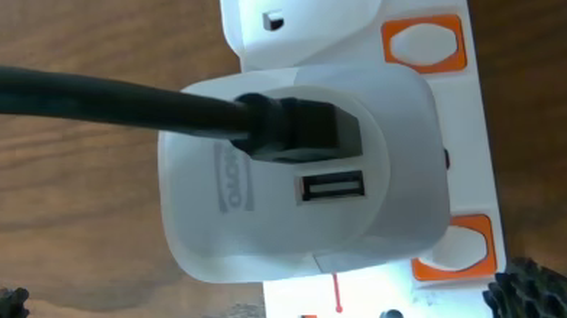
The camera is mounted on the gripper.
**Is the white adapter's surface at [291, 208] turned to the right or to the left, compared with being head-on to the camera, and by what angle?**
17 deg to the left.

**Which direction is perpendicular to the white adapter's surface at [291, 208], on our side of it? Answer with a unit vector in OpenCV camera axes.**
x=-0.30, y=-0.03, z=-0.95

